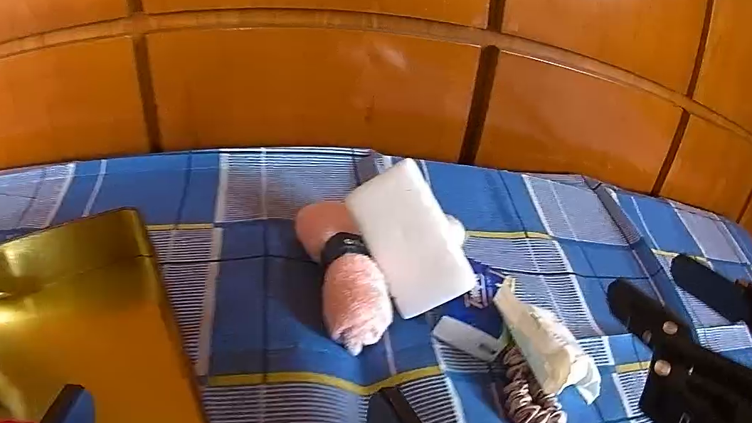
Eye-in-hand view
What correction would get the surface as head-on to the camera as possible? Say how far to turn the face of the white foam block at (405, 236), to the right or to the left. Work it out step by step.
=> Normal (right, down, forward): [-0.29, 0.07, -0.95]
Result: Turn it to the right by 14 degrees
